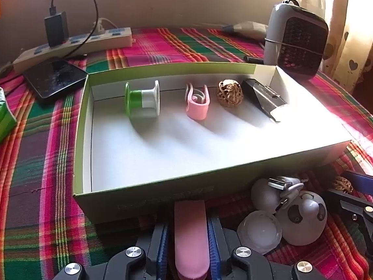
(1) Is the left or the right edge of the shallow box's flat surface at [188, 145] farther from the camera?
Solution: Right
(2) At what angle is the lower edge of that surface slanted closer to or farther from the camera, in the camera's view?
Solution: Closer by 44 degrees
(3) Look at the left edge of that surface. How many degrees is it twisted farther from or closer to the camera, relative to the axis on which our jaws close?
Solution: Closer by 5 degrees
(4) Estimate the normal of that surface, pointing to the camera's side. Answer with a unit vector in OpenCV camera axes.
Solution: [0.10, -0.70, -0.70]
